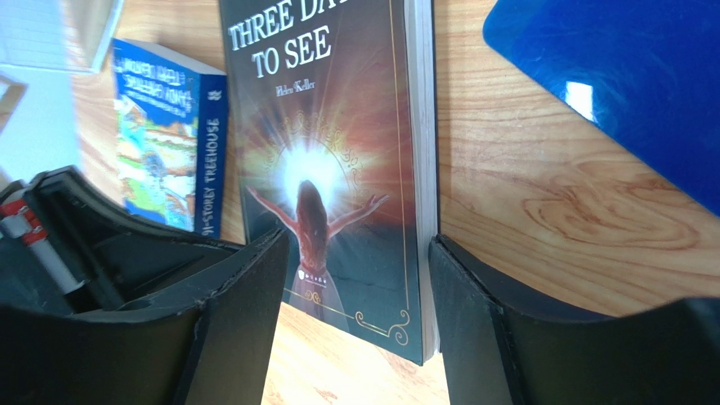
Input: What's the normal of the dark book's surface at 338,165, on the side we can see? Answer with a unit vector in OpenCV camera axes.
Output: x=-0.67, y=0.20, z=-0.71
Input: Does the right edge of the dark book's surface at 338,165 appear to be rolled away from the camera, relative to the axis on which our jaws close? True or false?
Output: false
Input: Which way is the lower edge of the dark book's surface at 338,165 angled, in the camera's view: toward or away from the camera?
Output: away
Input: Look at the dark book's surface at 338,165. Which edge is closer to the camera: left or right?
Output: right
